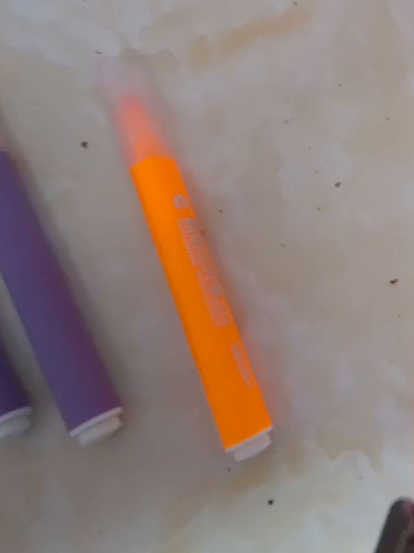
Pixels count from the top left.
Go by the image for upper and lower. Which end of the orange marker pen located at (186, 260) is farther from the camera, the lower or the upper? The upper end.
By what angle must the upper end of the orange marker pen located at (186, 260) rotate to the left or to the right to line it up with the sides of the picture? Turn it 20 degrees to the right.
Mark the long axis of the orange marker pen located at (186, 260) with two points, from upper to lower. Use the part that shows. (113, 56) and (255, 453)
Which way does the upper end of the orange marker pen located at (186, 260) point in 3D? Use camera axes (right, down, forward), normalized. x=-0.34, y=-0.91, z=0.24
